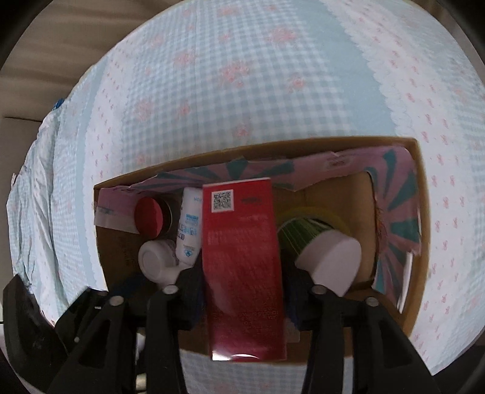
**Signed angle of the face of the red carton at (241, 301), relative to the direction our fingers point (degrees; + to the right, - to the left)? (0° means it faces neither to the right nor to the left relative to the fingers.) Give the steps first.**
Normal (right, down, forward): (-0.14, -0.35, -0.93)
Fingers: (0.00, -0.21, 0.98)
Result: -10

